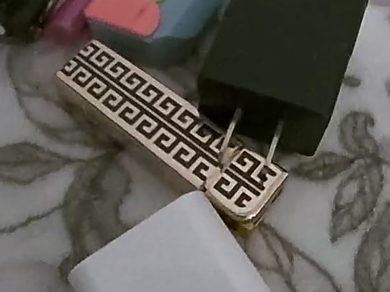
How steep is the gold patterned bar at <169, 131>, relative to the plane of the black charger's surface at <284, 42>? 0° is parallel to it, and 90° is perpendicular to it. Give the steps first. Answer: Ends: right <268, 207>; left <71, 55>
Axis, left to right (right, down, forward): x=0.75, y=0.58, z=-0.31
Other normal: x=-0.07, y=-0.38, z=-0.92
Result: 1 deg
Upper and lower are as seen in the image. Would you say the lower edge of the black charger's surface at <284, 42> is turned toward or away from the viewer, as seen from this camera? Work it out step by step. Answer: Normal (right, down, forward): x=-0.07, y=-0.38, z=-0.92
Result: Toward
